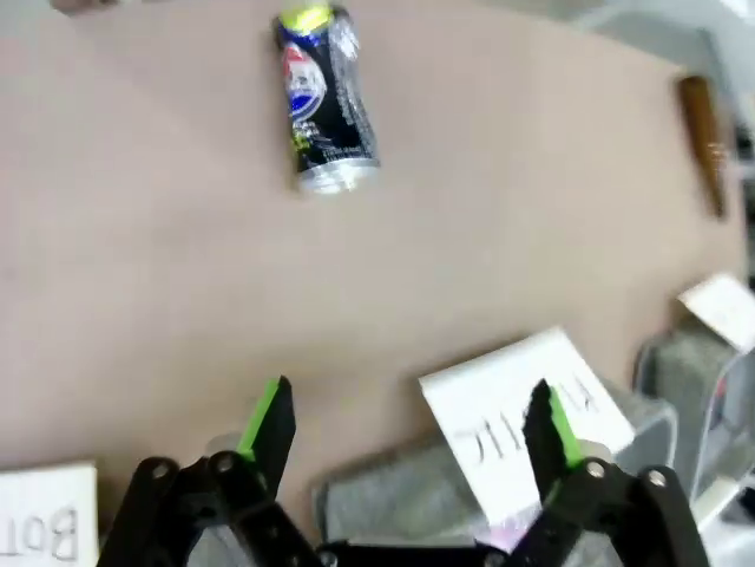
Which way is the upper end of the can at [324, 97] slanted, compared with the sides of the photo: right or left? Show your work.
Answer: Ends: upper [310, 1]; lower [339, 193]
Result: left
